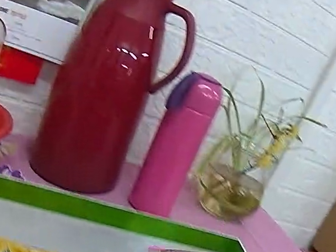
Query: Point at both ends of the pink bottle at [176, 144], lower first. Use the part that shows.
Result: [147, 214] and [205, 75]
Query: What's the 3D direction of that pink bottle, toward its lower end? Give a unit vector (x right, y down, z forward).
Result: [-0.36, 0.90, 0.25]
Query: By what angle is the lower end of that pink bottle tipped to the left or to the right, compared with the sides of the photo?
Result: To the left by 23 degrees.
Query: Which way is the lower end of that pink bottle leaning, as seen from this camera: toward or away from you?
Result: Away from me.
